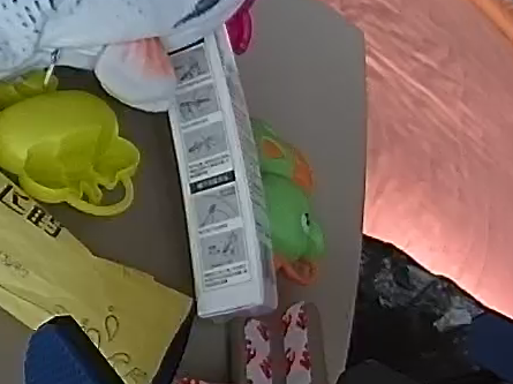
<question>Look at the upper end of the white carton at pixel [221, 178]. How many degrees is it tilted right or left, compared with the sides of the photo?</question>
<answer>left by 10 degrees</answer>
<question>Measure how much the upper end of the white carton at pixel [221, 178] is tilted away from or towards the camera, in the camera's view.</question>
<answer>away from the camera by 18 degrees</answer>
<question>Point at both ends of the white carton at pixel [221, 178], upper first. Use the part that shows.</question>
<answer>[191, 40] and [239, 318]</answer>
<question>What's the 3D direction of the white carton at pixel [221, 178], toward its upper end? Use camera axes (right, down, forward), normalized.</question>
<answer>[-0.20, -0.94, 0.28]</answer>
